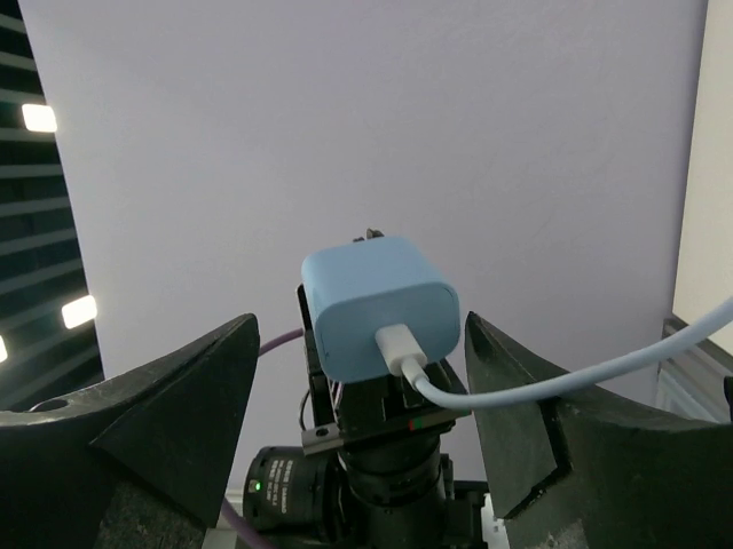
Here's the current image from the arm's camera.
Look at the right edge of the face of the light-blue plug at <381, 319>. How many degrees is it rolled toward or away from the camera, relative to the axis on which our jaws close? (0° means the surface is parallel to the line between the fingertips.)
Away from the camera by 11 deg
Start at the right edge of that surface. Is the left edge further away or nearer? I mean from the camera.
Nearer
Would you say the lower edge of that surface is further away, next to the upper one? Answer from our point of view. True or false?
True
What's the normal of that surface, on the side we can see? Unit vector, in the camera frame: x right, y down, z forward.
[0.17, 0.36, -0.92]
